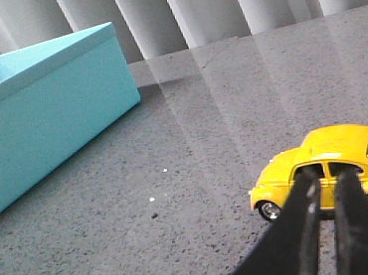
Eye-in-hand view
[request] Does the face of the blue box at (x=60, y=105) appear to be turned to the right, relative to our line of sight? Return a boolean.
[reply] True
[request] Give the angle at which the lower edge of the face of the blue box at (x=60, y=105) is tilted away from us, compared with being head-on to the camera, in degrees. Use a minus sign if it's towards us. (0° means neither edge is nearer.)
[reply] -4
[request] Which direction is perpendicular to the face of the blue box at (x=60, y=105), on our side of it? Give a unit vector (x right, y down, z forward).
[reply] x=0.78, y=-0.03, z=-0.62
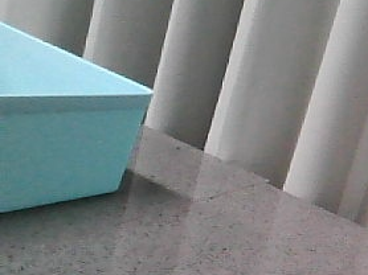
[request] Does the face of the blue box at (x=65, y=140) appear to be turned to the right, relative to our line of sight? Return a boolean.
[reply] True
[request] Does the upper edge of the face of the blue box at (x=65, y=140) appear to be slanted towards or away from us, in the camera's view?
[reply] Towards us.
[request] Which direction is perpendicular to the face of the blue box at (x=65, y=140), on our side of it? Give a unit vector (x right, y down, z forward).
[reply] x=0.71, y=0.44, z=-0.55
